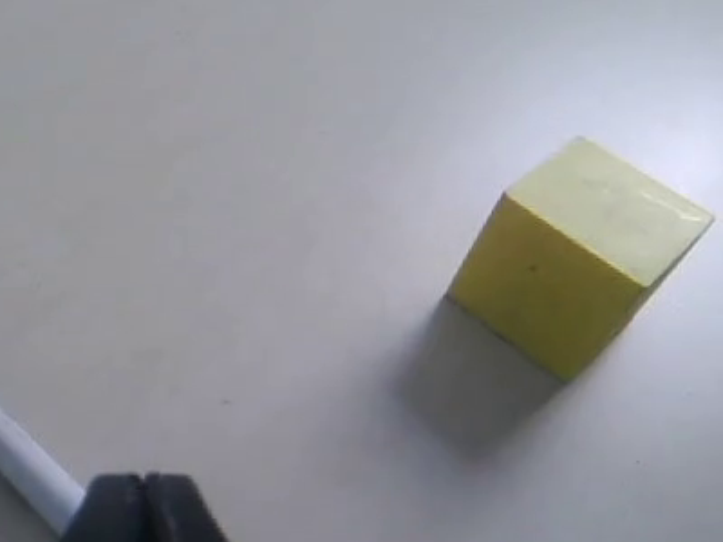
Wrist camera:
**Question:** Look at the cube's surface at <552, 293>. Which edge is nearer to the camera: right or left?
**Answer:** Right.

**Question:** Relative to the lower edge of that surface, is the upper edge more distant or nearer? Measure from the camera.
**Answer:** Nearer.

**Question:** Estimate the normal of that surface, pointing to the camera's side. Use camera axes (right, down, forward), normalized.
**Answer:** x=-0.64, y=0.49, z=-0.59

